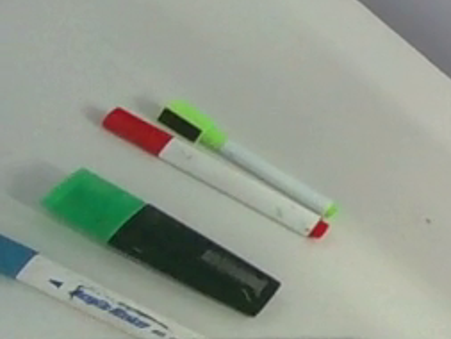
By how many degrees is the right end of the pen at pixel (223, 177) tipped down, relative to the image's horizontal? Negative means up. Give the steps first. Ends: right (324, 233); left (108, 114)
Result: 29
